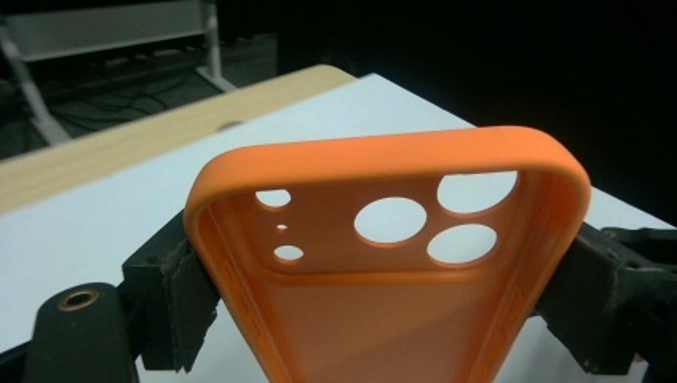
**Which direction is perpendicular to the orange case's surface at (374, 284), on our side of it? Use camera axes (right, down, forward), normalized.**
[-0.02, 0.58, -0.81]

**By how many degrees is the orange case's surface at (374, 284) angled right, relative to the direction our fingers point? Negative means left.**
-1

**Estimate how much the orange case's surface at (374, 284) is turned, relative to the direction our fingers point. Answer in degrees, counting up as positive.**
-18

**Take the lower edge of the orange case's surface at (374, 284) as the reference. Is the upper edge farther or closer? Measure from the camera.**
closer

